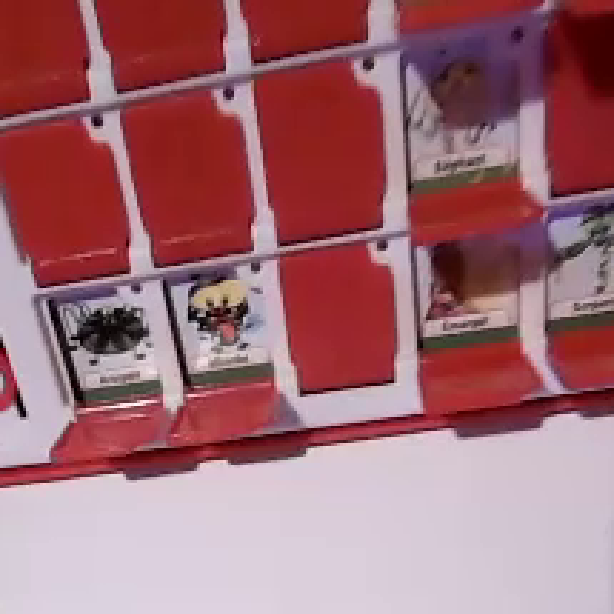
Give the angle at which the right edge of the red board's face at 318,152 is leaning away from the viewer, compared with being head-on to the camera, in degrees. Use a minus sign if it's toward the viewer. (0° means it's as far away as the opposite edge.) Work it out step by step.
Normal (right, down, forward): (0.01, 0.32, -0.95)
Result: 1

